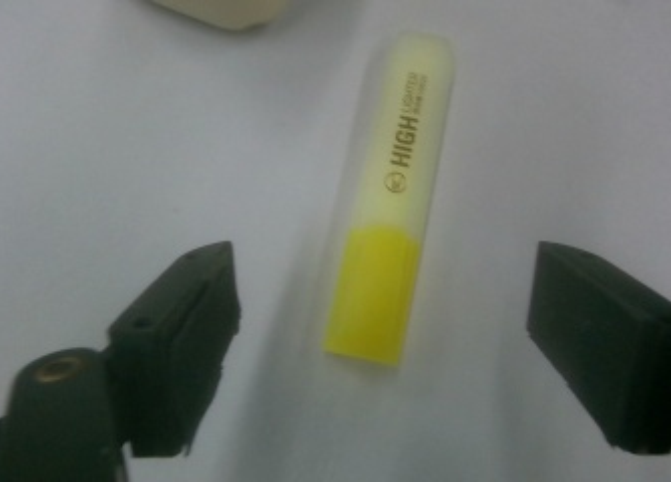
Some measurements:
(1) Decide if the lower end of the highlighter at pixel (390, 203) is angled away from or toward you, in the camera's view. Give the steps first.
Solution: Ends: lower (360, 361); upper (422, 34)
Axis, upper to lower (right, down, forward): x=-0.21, y=0.93, z=-0.29
Result: Toward
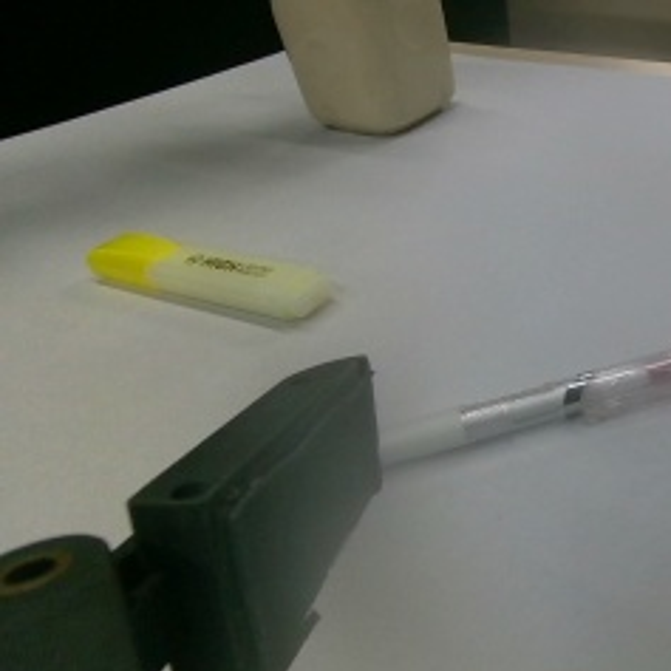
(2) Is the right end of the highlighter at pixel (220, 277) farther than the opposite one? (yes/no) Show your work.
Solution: Ends: right (328, 301); left (90, 249)
Axis, left to right (right, down, forward): x=0.74, y=0.19, z=-0.64
Result: No
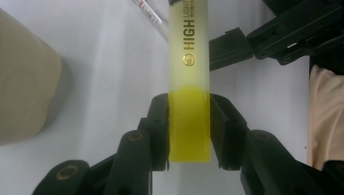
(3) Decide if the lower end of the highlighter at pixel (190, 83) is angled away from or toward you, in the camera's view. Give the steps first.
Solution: Ends: lower (193, 162); upper (186, 0)
Axis, upper to lower (right, down, forward): x=0.03, y=0.99, z=-0.10
Result: Toward
